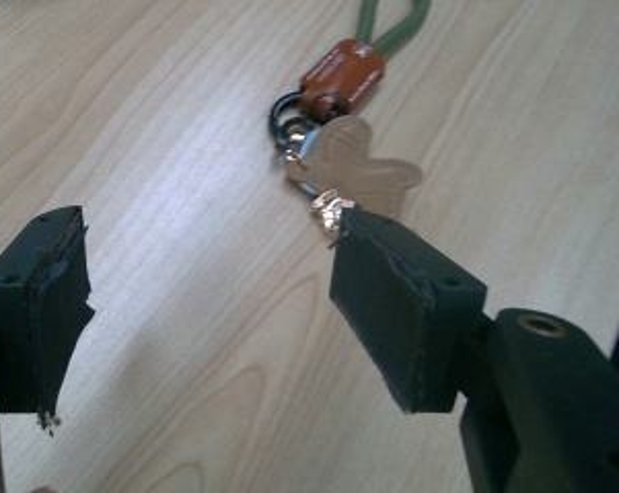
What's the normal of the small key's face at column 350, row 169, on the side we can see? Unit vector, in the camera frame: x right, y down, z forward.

[0.07, -0.09, -0.99]

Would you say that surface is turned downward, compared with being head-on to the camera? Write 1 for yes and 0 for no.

0

